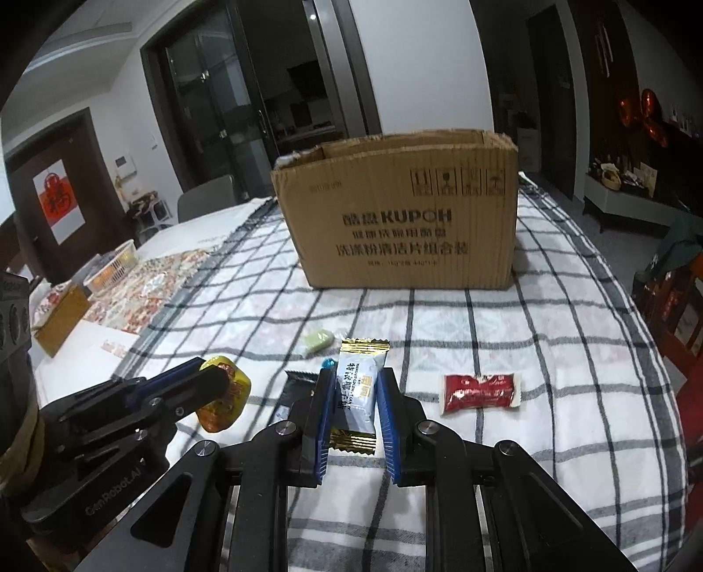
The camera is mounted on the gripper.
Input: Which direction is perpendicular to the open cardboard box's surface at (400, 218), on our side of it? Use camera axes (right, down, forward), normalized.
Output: x=-0.27, y=0.64, z=-0.72
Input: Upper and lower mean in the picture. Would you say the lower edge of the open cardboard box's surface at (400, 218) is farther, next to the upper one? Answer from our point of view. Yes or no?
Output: Yes
